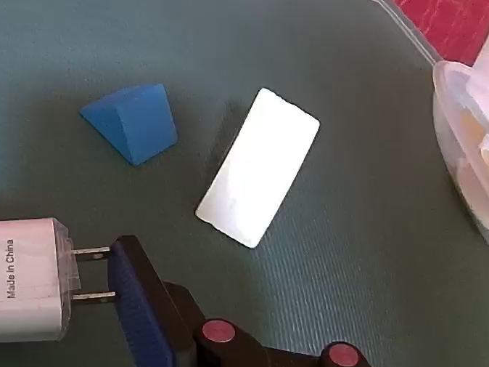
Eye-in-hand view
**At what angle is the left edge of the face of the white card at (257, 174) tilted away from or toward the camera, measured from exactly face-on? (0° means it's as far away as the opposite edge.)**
Toward by 9 deg.

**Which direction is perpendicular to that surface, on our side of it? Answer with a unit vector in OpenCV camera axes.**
[0.13, 0.00, -0.99]

